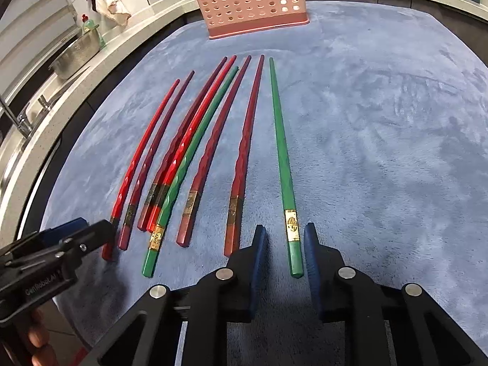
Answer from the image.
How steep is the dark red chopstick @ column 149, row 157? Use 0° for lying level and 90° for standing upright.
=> 0 degrees
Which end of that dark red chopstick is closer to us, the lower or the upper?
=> the lower end
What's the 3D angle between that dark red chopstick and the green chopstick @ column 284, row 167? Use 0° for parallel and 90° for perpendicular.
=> 7 degrees
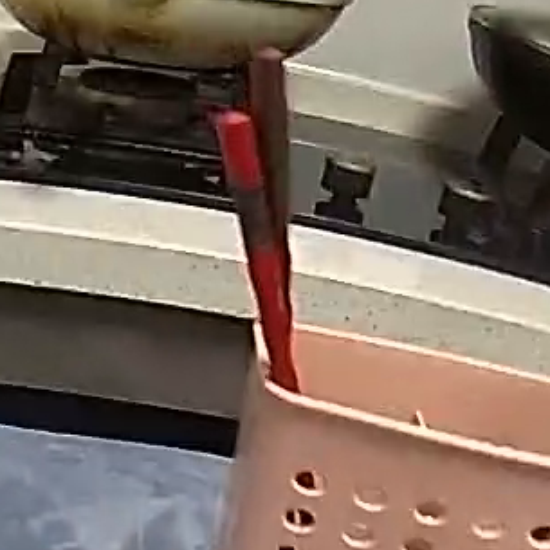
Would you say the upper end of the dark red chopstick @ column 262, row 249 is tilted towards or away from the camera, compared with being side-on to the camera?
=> towards the camera
